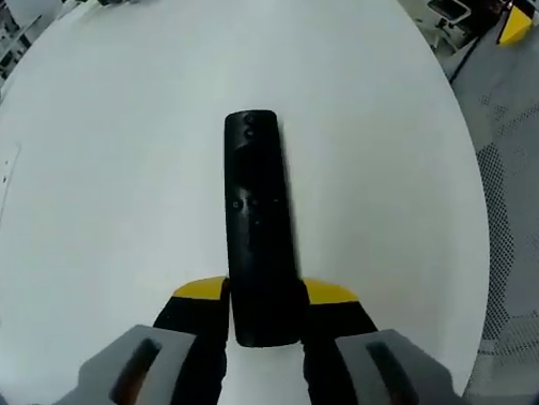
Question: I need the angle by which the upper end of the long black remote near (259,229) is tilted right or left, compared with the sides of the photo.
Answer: 4° left.

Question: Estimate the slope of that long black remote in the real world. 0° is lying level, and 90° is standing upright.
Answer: 2°.

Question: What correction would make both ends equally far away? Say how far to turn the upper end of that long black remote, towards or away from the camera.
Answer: Turn it 13° towards the camera.

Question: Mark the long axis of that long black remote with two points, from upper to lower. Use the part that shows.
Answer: (251,111) and (269,346)

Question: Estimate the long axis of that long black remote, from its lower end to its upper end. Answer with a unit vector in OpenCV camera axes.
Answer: x=-0.09, y=-0.96, z=0.28

